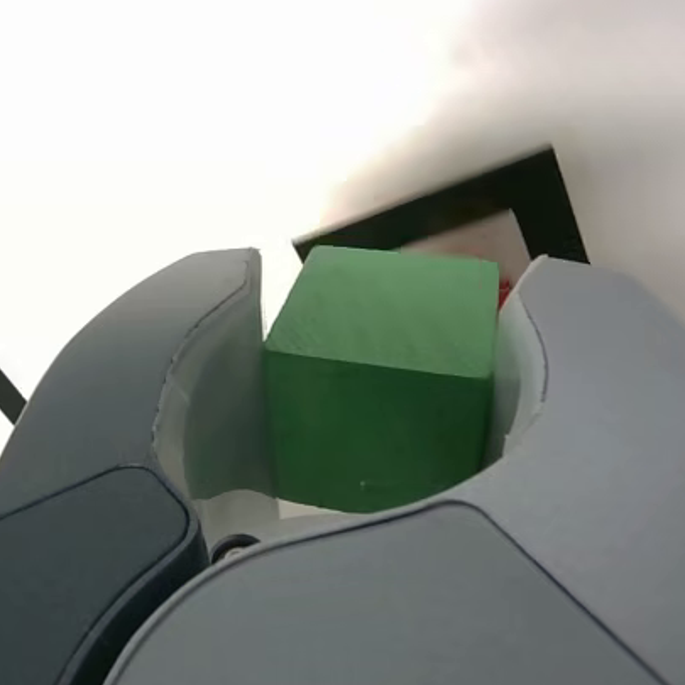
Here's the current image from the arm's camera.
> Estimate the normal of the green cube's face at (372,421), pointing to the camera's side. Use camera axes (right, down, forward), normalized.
x=-0.20, y=0.50, z=-0.85
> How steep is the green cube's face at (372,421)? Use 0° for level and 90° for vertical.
6°
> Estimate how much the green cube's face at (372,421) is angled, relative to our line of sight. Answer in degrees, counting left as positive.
12
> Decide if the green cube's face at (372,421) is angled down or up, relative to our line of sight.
down
